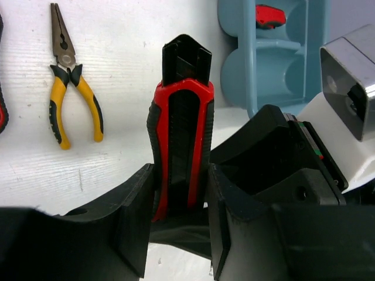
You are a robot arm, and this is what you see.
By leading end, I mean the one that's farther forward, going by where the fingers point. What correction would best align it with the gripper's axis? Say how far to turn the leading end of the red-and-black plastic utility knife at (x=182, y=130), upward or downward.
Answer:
turn it downward by 70 deg
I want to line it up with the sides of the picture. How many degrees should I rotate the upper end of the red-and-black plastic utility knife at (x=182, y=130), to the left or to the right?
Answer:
turn it to the left by 1 deg
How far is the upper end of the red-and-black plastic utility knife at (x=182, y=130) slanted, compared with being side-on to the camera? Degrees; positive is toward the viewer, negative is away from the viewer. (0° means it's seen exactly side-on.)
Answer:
33
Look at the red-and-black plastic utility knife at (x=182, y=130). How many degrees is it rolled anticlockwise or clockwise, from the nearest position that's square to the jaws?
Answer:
clockwise by 3 deg
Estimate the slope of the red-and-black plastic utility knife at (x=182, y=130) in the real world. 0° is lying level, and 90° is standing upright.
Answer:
18 deg
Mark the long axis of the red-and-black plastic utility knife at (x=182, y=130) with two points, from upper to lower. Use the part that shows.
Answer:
(x=184, y=34) and (x=180, y=221)
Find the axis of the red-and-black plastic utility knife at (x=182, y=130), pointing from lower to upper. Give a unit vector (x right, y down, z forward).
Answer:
x=0.03, y=-0.86, z=-0.51
